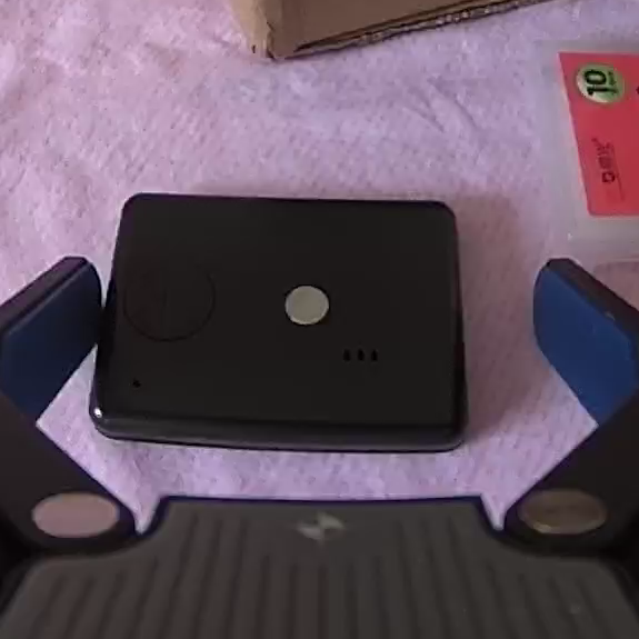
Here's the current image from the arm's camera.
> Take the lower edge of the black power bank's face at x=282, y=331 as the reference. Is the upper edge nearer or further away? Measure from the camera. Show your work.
Normal (right, down, forward): (-0.01, -0.39, -0.92)
Result: Further away.
